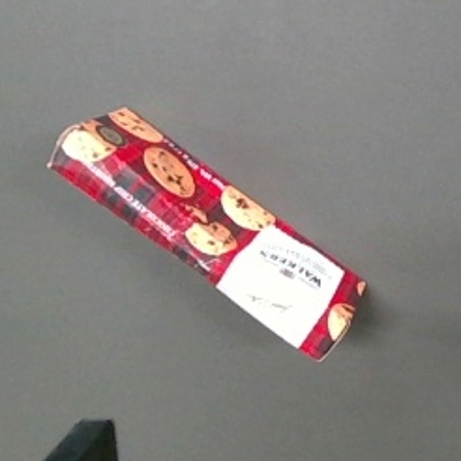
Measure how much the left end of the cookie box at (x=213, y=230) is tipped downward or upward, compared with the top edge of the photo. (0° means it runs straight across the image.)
Up by 37°
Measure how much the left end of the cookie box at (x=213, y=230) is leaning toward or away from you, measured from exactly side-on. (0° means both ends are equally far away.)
Away by 6°
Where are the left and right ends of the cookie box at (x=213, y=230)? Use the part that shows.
(x=71, y=123) and (x=347, y=330)
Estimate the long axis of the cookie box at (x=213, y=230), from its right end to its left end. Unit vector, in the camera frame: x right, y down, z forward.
x=-0.79, y=-0.61, z=0.09
